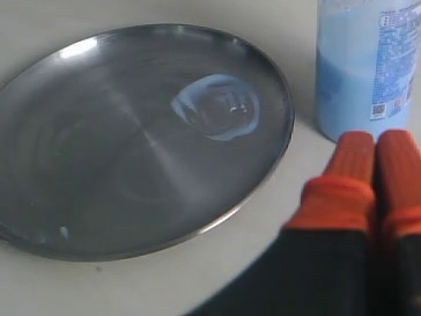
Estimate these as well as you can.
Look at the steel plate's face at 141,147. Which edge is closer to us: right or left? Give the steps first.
Normal (right, down, forward): (-0.11, -0.62, -0.78)
Result: The right edge.
